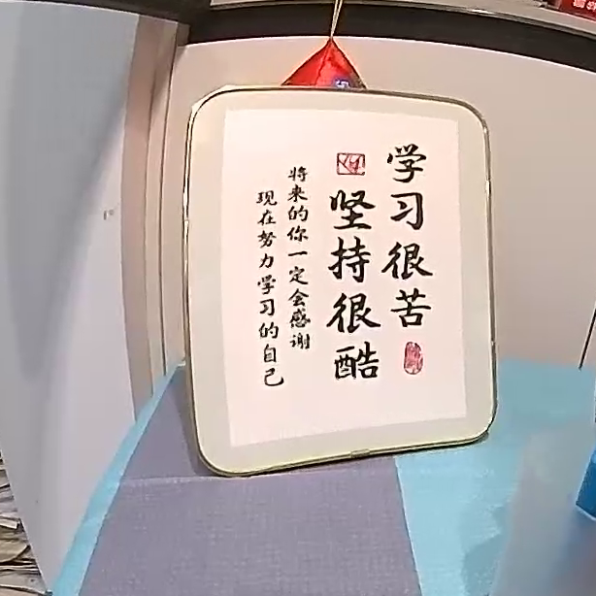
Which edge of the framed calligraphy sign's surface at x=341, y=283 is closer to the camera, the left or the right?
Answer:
The left edge.
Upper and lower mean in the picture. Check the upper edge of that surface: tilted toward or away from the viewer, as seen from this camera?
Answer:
Away from the viewer.
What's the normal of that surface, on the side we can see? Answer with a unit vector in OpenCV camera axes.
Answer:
(0.19, -0.16, -0.97)
